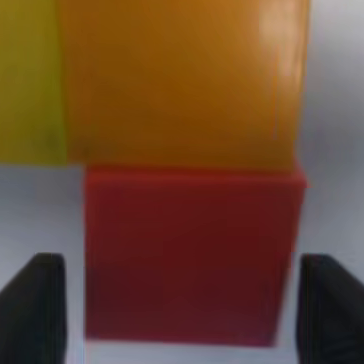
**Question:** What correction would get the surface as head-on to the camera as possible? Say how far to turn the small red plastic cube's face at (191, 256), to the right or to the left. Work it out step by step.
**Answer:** Normal (right, down, forward): (0.00, 0.47, -0.88)
Result: Turn it 1° to the left.

